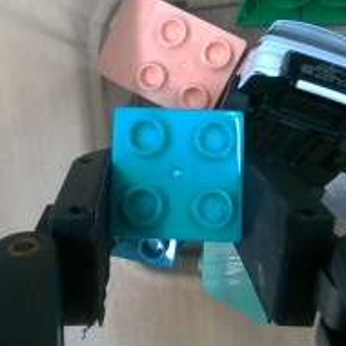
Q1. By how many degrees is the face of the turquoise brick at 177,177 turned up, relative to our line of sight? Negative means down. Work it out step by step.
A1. Normal (right, down, forward): [0.01, 0.00, -1.00]
Result: -1

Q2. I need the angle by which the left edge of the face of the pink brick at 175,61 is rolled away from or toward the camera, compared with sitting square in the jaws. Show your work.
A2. Normal (right, down, forward): [-0.11, 0.20, -0.97]
Line between the fingertips: [0.99, 0.00, 0.10]
Result: 12 deg away

